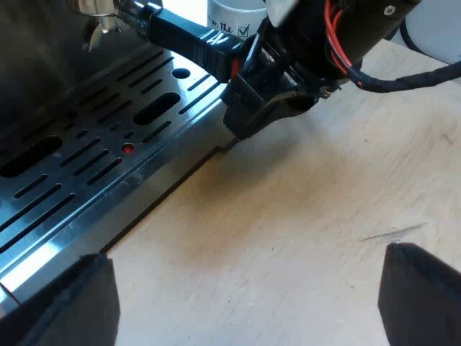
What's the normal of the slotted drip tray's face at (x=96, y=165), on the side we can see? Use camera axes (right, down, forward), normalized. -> [0.06, -0.66, -0.75]
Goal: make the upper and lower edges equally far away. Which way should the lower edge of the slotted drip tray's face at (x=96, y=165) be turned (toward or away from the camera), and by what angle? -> turn it 43° away from the camera
